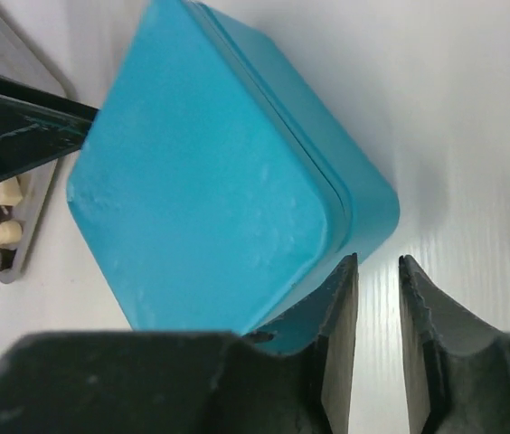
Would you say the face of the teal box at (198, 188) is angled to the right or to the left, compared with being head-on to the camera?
To the left.
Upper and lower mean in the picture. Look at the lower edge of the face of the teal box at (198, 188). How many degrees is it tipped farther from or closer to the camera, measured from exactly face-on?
3 degrees farther from the camera.
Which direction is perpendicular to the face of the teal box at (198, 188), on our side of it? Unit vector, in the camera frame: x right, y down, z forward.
x=-0.72, y=0.08, z=-0.69
